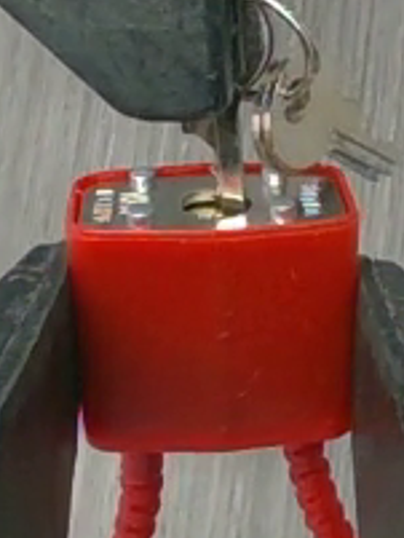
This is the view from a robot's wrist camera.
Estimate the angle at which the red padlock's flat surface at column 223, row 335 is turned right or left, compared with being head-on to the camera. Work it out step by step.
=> Normal (right, down, forward): x=0.03, y=0.44, z=-0.90
Result: Right by 3°
